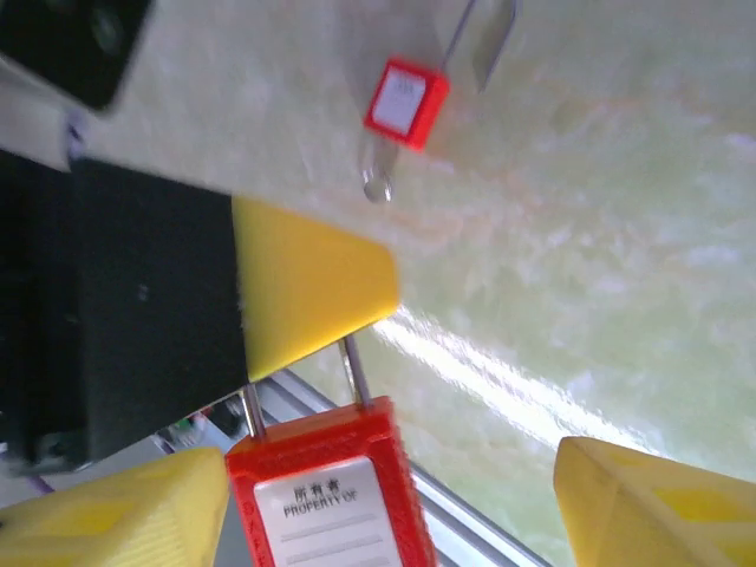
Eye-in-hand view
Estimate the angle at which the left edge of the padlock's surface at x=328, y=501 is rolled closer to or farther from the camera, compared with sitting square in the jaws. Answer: 1° farther from the camera.
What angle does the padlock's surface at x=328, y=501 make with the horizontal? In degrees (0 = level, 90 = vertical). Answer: 28°.
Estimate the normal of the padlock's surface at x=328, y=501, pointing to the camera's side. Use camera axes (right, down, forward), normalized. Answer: x=-0.03, y=0.03, z=-1.00
